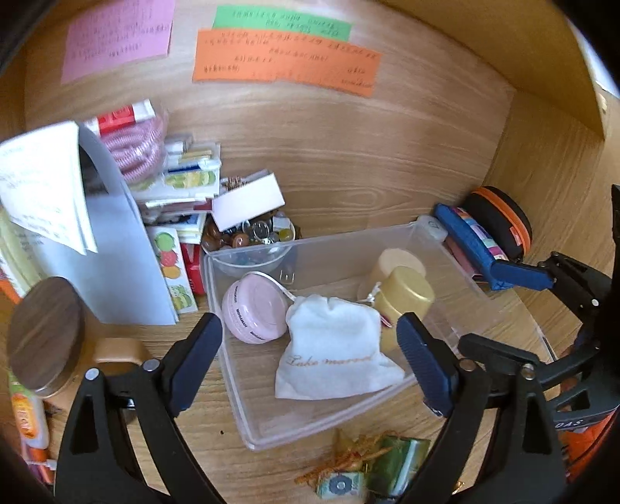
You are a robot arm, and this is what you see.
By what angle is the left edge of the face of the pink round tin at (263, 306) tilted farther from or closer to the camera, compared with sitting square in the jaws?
43 degrees closer
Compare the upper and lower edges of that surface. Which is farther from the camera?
upper
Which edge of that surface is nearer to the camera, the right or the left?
left
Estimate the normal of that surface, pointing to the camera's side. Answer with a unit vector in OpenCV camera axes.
[0.70, -0.43, -0.58]
